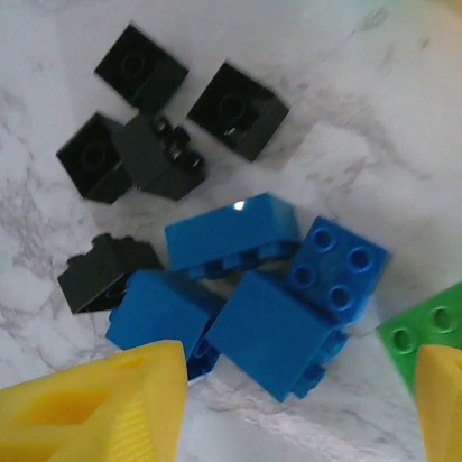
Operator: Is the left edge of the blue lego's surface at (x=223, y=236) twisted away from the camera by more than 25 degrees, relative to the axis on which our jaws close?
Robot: No
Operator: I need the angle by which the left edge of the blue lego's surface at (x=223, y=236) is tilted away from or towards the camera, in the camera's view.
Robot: 27 degrees away from the camera
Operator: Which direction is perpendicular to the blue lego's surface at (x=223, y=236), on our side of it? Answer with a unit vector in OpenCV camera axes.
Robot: (-0.44, -0.11, -0.89)
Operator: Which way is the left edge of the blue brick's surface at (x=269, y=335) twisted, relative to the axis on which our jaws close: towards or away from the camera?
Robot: Away from the camera
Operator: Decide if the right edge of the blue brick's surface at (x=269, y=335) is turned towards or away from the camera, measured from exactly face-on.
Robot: Towards the camera
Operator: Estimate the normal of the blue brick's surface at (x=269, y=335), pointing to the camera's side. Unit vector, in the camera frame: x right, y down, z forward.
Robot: (-0.41, -0.10, -0.91)
